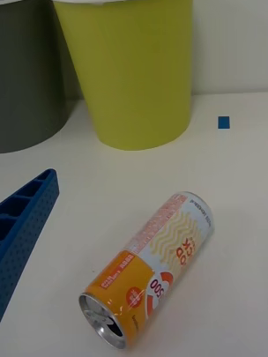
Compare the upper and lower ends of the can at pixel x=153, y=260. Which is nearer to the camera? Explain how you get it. Ends: upper x=199, y=197; lower x=98, y=334
Axis, lower to upper (right, down, forward): (0.61, -0.59, 0.53)
Result: Lower
